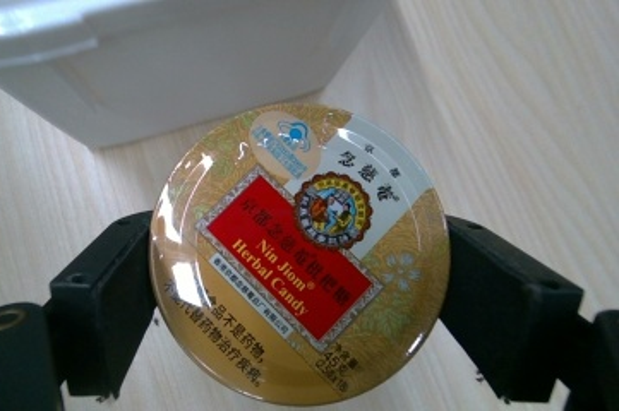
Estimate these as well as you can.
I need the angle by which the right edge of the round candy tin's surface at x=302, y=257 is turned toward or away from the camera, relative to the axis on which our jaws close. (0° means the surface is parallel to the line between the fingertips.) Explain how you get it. Normal (right, down, forward): x=0.16, y=-0.08, z=-0.98
Line between the fingertips: x=0.99, y=0.01, z=0.15
Result: 0 degrees
